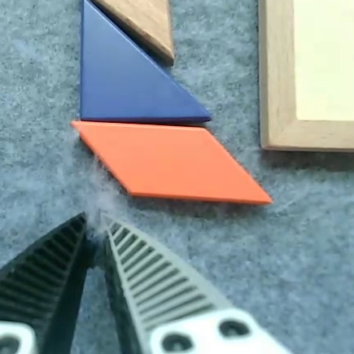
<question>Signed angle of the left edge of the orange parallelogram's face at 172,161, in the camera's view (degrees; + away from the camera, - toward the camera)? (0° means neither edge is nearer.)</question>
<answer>-6</answer>
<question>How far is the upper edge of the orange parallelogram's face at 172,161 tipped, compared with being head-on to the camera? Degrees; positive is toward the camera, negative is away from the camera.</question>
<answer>-8</answer>
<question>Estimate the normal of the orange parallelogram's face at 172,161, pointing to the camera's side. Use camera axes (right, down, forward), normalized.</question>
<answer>[0.11, -0.10, -0.99]</answer>
